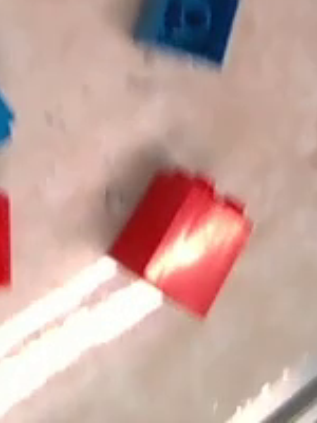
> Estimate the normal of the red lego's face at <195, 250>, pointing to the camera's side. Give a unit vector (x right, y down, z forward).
[0.42, 0.16, -0.89]
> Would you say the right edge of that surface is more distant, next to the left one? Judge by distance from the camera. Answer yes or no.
yes
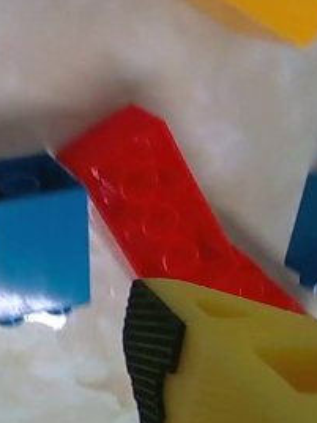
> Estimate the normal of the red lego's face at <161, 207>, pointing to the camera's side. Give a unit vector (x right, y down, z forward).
[0.50, 0.42, -0.76]
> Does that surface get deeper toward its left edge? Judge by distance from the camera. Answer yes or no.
no
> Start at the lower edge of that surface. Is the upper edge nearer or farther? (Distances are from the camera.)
nearer
